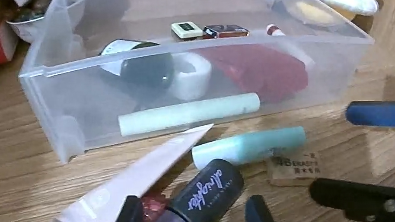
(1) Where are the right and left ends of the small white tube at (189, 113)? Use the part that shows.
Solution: (259, 100) and (119, 128)
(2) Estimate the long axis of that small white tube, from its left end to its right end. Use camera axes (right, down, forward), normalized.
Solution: (0.95, -0.18, 0.26)
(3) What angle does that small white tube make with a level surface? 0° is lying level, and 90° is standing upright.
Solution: 0°
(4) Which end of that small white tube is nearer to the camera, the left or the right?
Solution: left
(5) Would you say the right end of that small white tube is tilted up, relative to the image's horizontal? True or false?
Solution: true
